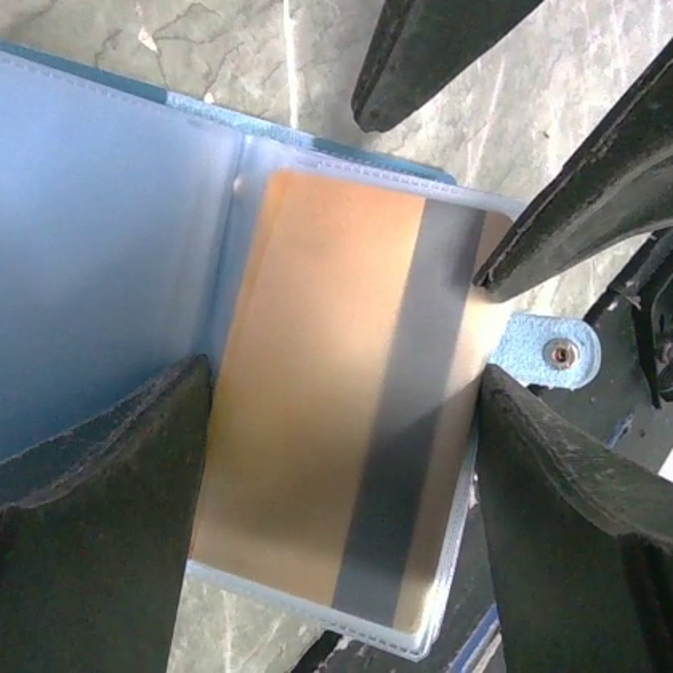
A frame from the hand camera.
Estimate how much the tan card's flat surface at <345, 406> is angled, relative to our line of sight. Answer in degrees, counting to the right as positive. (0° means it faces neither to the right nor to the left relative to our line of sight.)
-14
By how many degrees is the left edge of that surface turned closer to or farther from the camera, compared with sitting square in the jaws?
farther by 12 degrees
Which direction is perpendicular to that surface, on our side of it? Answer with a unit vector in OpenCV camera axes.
[-0.25, -0.07, -0.96]
